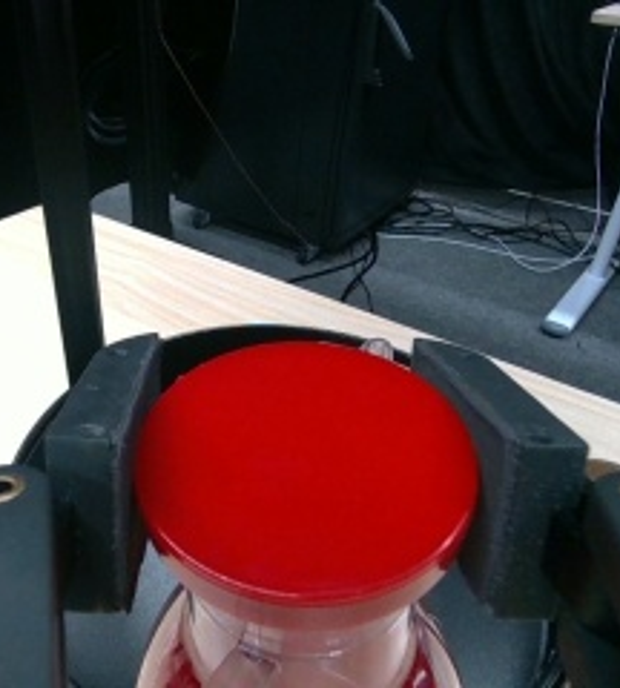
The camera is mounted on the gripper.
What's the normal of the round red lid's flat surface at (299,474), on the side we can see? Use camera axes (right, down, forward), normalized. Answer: [0.08, -0.79, -0.61]
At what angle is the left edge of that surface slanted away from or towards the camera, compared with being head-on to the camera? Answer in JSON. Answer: {"direction": "towards", "degrees": 6}
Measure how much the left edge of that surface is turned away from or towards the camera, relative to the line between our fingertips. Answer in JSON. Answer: {"direction": "away", "degrees": 1}
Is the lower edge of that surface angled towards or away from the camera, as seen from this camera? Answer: Towards.
